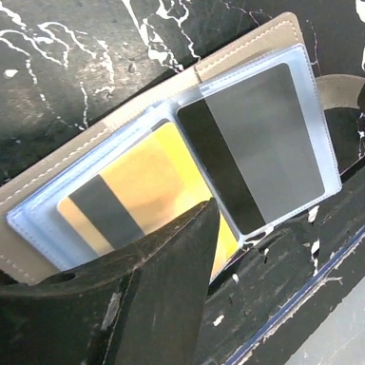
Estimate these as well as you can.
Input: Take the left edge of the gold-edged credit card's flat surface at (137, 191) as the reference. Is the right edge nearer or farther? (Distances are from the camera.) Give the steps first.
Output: Normal (right, down, forward): x=0.53, y=0.29, z=-0.80
Result: farther
